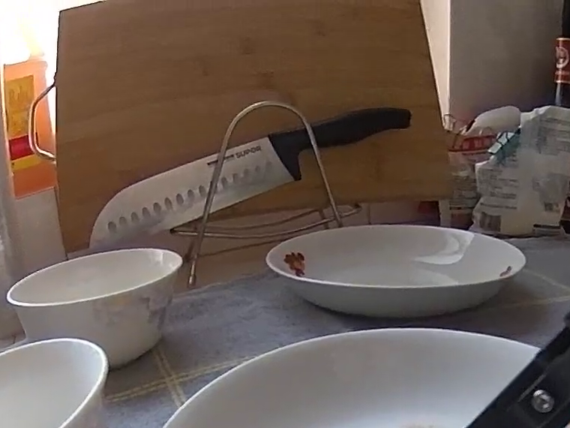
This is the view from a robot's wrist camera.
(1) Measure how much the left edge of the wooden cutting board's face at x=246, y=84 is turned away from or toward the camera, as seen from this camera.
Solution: toward the camera by 9°
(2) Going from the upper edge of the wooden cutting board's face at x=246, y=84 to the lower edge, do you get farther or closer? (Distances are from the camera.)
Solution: closer
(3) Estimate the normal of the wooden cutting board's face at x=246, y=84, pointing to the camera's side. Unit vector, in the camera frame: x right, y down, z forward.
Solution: [0.21, -0.23, -0.95]
